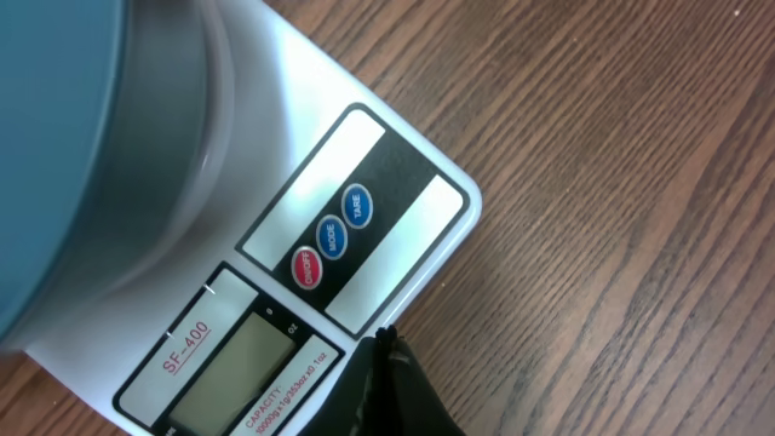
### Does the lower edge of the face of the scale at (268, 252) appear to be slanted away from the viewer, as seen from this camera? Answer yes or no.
yes

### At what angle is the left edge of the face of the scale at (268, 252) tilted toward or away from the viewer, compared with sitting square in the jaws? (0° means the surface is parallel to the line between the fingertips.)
toward by 3 degrees

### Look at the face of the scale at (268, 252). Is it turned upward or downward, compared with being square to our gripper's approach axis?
up

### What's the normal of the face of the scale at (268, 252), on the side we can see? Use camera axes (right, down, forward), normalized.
x=0.05, y=0.08, z=-1.00

